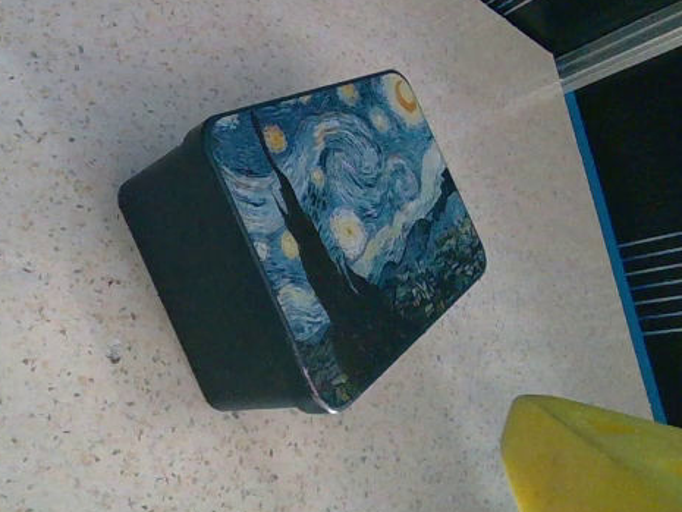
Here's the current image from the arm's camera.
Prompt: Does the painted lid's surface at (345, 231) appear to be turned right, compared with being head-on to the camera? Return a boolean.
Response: True

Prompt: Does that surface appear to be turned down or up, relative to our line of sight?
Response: Up

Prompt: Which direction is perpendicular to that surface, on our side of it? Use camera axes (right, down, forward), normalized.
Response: [0.75, -0.23, -0.62]

